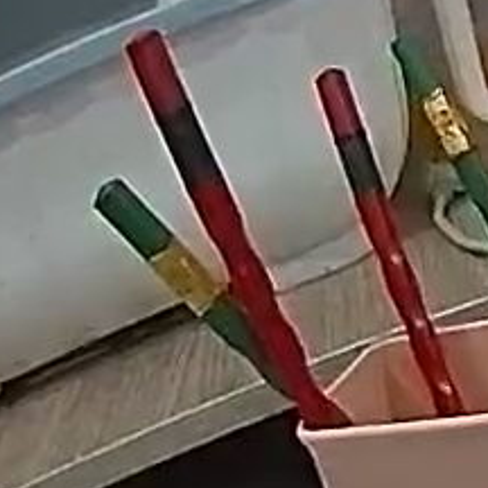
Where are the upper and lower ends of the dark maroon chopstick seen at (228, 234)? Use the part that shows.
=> (139, 31) and (327, 435)
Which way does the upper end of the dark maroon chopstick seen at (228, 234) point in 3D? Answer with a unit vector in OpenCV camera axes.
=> (-0.46, -0.88, -0.11)
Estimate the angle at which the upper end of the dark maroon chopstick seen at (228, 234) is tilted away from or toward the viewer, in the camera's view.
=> 6° toward
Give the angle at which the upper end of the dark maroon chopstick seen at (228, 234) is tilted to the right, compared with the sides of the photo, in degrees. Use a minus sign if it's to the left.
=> -25
